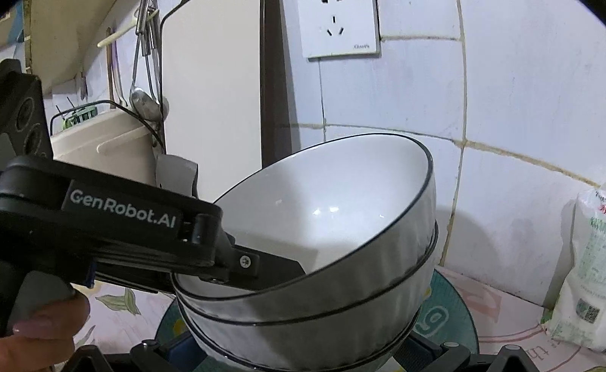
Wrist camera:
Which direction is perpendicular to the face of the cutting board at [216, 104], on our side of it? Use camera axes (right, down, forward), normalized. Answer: (-0.64, 0.19, -0.75)
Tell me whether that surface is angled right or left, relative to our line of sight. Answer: Left.
